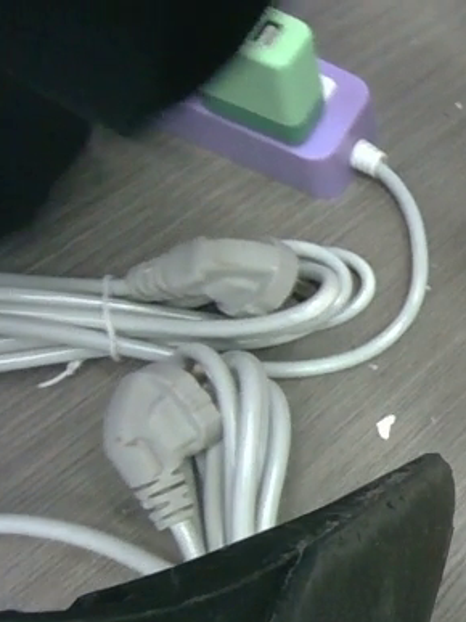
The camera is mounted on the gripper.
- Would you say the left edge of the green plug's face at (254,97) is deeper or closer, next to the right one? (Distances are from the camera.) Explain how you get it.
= Normal (right, down, forward): [-0.42, 0.85, -0.33]
Result: Deeper.
